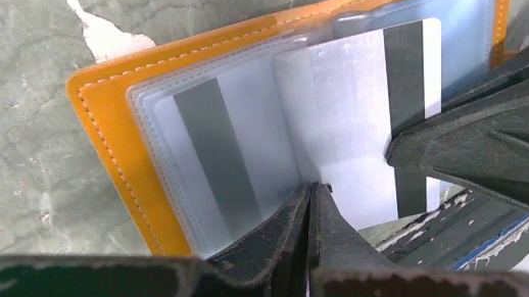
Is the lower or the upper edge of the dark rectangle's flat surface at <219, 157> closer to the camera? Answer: upper
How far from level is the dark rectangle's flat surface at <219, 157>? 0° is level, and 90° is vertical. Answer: 2°
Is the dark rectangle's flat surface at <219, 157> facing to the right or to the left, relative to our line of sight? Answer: right
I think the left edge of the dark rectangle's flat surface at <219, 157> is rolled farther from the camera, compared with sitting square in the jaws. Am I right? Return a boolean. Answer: false
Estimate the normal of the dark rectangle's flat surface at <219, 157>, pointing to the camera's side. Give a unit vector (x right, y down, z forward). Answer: (0.37, 0.44, -0.82)
